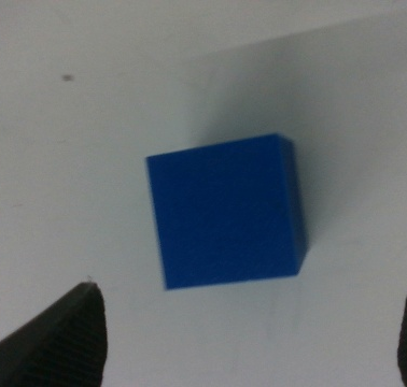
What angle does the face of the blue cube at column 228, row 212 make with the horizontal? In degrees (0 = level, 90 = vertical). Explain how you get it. Normal (right, down, forward): x=-0.28, y=0.06, z=-0.96
Up: x=-0.27, y=0.08, z=-0.96
Result: 1°
